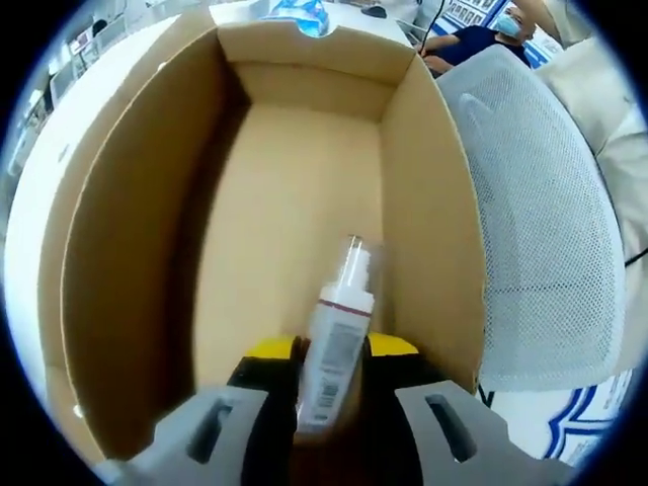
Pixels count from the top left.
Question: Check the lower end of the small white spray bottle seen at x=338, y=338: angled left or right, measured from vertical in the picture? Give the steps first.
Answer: Ends: lower x=310, y=435; upper x=361, y=237
Result: left

